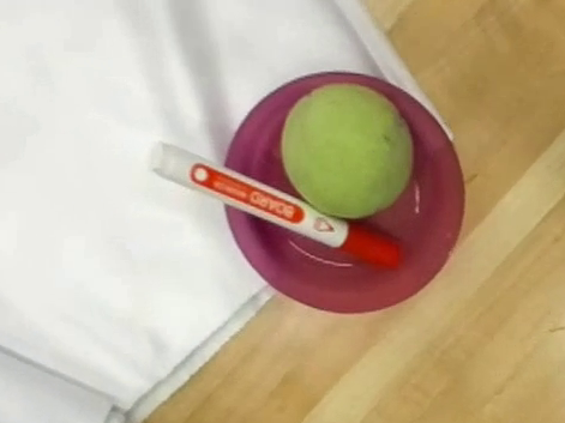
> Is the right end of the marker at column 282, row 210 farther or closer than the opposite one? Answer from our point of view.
farther
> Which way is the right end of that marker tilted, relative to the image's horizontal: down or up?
down
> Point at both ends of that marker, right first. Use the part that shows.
column 400, row 261 and column 151, row 154
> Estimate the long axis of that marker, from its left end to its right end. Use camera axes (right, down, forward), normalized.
(0.83, 0.33, 0.45)
